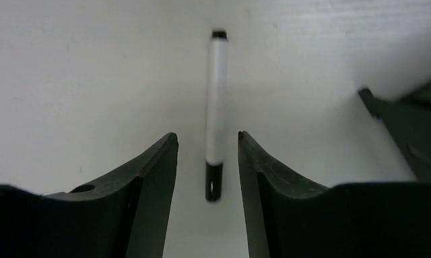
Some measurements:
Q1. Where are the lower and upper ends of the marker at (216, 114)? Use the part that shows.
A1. (213, 201) and (219, 29)

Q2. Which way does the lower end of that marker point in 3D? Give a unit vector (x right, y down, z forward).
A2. [-0.04, 0.98, 0.19]

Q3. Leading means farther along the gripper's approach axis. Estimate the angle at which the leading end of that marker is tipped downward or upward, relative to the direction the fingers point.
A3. 45° up.

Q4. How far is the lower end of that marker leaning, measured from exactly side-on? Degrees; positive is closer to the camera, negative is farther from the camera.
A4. -9

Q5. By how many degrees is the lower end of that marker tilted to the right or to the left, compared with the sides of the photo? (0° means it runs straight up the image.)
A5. 2° left.

